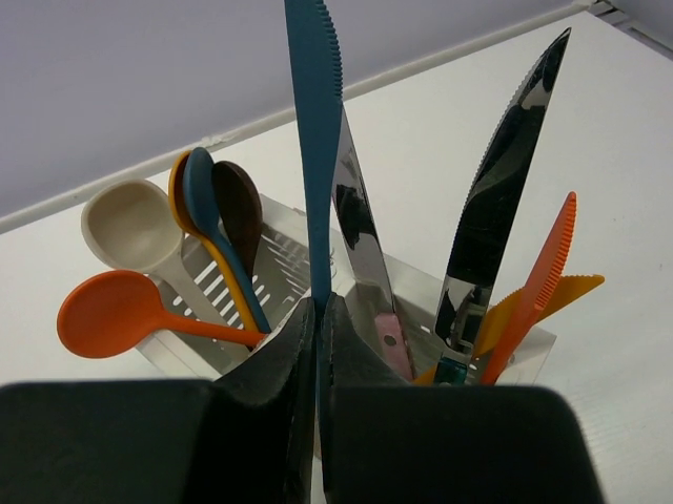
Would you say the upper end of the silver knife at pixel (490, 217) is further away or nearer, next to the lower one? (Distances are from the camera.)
Nearer.

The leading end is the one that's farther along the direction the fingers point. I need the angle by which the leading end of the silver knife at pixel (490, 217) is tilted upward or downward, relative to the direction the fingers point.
Upward by 70°.

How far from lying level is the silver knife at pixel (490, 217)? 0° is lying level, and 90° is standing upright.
60°.

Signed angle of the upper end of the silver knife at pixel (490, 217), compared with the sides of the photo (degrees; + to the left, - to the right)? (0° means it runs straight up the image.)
-18

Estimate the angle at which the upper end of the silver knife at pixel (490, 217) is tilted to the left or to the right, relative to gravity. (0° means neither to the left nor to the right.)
To the right by 11°.

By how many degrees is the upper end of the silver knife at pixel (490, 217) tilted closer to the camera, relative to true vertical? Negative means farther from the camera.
-29

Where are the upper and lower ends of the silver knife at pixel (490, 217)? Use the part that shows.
(550, 26) and (437, 382)

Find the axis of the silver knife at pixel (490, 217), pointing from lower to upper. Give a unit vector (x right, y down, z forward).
x=0.10, y=-0.86, z=-0.49

